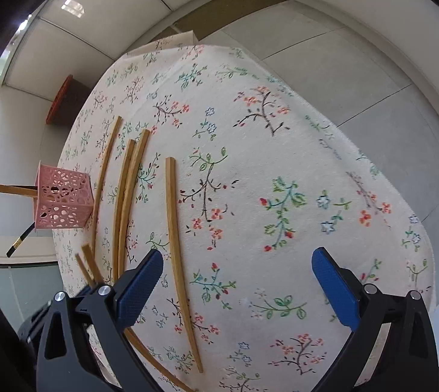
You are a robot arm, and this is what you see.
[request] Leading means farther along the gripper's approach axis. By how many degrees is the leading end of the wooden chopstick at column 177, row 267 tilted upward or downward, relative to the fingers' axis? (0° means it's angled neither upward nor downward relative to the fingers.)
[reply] Up by 69 deg
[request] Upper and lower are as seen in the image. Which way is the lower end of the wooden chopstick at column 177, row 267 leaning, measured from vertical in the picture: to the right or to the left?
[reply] Right
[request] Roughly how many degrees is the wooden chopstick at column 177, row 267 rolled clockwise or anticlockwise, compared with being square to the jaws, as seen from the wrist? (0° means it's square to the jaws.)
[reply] Anticlockwise by 6 deg
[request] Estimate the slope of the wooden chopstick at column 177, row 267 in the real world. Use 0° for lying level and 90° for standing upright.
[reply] 0 deg
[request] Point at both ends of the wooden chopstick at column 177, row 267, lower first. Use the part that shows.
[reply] column 201, row 372 and column 170, row 157
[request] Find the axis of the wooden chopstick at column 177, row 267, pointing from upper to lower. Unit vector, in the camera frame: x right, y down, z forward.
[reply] (0.08, 0.99, -0.13)
